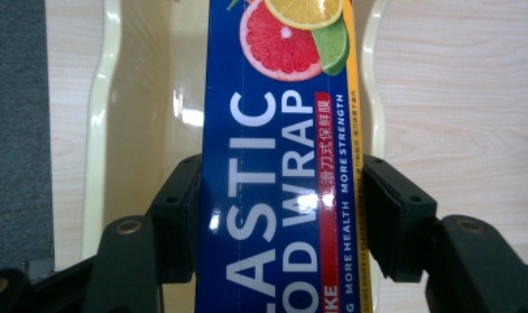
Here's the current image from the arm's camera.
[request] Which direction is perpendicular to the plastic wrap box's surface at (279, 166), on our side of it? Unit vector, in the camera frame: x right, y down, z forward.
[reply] (0.06, -0.20, -0.98)
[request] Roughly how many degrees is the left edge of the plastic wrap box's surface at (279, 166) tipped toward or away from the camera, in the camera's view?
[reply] toward the camera by 7 degrees
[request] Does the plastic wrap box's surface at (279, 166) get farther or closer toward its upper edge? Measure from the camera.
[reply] farther
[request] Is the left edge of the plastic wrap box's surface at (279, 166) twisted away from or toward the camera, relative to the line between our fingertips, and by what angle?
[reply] toward the camera by 1 degree
